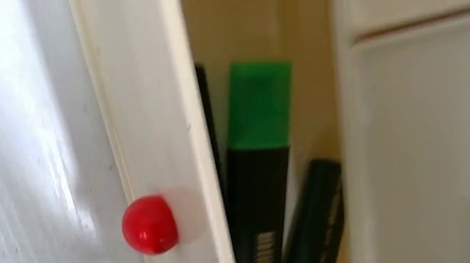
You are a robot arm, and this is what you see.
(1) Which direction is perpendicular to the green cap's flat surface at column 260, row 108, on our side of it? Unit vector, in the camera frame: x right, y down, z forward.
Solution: [0.23, 0.09, -0.97]
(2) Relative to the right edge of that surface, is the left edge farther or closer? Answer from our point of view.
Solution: Closer.
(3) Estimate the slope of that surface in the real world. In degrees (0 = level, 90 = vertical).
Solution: 18°.
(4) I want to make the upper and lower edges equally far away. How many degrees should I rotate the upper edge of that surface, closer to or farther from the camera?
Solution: Turn it 3° farther from the camera.
